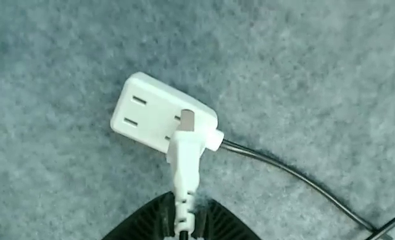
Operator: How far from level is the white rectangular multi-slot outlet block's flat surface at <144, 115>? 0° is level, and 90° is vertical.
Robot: 2°
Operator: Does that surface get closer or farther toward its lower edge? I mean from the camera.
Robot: Farther
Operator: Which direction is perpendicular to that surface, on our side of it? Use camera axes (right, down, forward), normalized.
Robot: x=-0.04, y=0.30, z=-0.95
